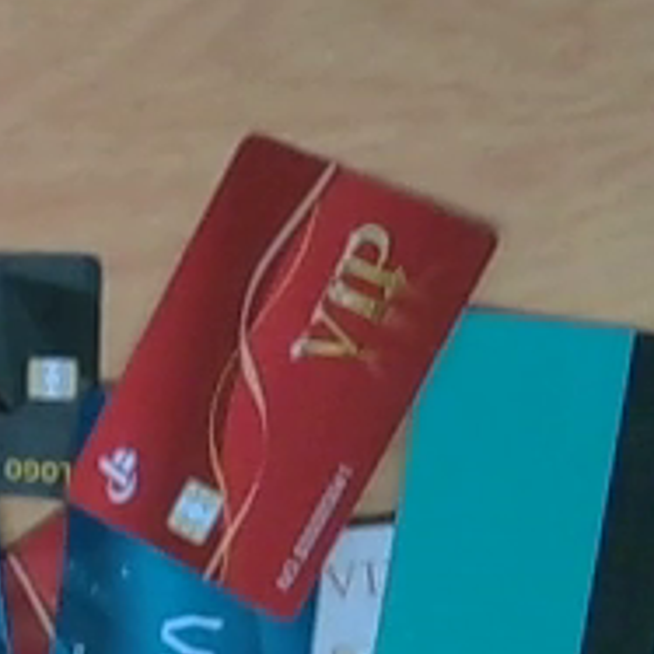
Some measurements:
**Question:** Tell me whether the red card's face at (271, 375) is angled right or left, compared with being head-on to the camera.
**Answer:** Left.

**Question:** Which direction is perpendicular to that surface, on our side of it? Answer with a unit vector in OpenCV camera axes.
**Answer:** [-0.15, -0.08, -0.99]

